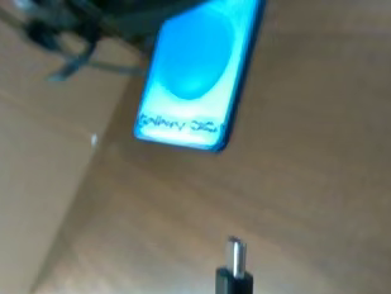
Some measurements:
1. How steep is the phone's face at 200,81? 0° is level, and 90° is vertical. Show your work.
Normal (right, down, forward): [-0.62, -0.24, -0.75]
Up: [-0.72, -0.41, -0.56]
Result: 16 degrees
